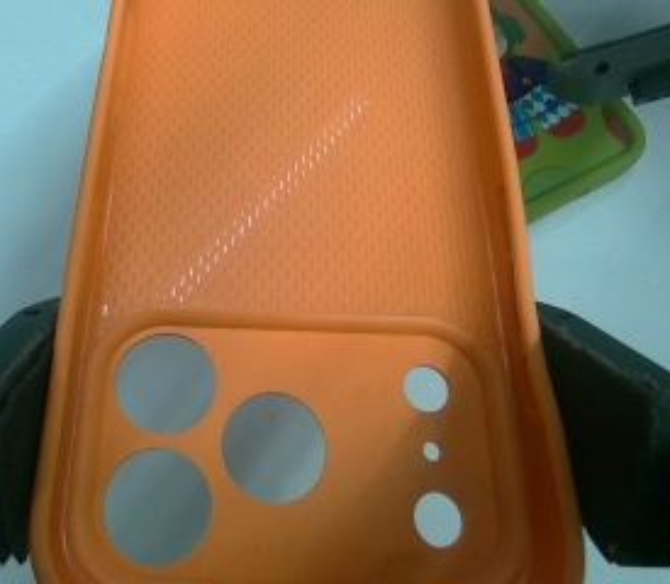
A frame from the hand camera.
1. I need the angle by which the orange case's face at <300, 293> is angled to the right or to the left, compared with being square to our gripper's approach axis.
Right by 1°.
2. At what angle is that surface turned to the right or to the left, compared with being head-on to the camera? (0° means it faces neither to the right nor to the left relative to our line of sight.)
Right by 7°.
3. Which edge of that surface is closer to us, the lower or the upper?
Lower.
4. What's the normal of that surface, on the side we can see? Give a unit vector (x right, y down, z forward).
[0.18, -0.37, -0.91]
